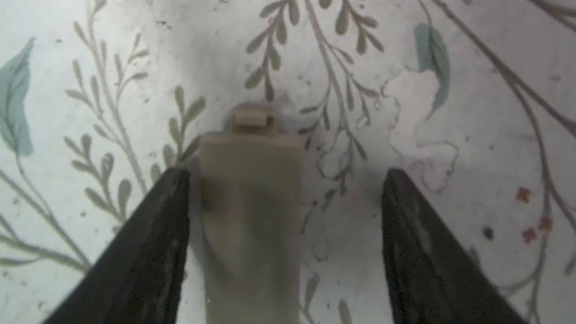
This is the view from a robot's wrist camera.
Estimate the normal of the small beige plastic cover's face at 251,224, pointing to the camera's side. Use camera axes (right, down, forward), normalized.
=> (-0.02, 0.52, -0.85)
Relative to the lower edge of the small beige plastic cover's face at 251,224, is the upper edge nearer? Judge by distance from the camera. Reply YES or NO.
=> YES
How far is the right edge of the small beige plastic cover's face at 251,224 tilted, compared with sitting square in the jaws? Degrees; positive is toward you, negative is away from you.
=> 2
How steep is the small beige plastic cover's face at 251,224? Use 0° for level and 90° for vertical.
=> 2 degrees
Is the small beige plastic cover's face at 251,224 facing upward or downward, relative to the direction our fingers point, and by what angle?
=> upward by 20 degrees
